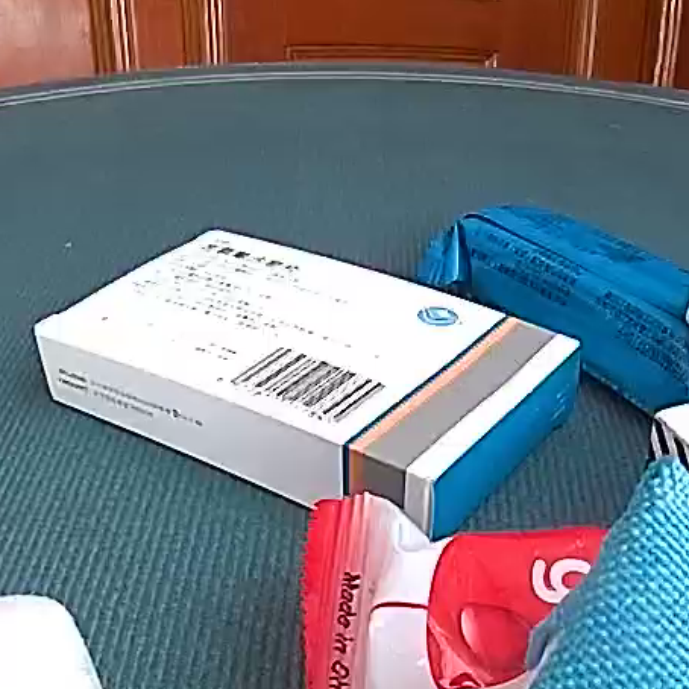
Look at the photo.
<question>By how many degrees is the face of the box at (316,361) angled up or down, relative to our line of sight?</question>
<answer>58° up</answer>
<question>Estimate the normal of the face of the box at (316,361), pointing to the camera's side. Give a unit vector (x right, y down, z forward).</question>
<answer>x=0.02, y=-0.86, z=-0.51</answer>
